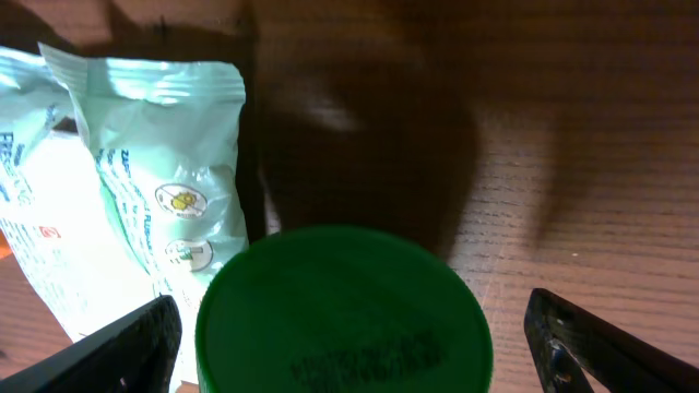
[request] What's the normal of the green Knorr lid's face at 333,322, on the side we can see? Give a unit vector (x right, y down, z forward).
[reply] (0.10, -0.73, -0.68)
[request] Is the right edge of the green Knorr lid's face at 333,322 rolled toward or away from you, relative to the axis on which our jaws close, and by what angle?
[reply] 5° away from me
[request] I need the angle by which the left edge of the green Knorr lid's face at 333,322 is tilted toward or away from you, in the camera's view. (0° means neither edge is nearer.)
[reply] 4° toward me
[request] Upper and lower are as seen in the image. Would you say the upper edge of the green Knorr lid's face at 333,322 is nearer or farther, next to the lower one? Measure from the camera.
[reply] farther
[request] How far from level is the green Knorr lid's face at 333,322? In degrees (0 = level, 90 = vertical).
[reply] 77°
